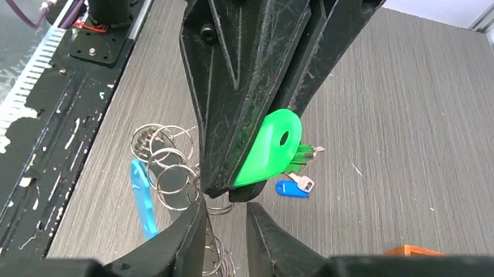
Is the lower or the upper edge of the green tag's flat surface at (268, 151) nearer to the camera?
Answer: lower
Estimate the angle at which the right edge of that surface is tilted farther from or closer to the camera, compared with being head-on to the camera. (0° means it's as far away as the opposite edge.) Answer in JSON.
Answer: {"direction": "closer", "degrees": 50}
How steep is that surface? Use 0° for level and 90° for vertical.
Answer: 64 deg
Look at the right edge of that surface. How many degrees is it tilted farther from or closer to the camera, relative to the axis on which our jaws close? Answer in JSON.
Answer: {"direction": "closer", "degrees": 53}
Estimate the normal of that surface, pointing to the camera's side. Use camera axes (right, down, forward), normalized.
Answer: [-0.78, -0.29, -0.56]
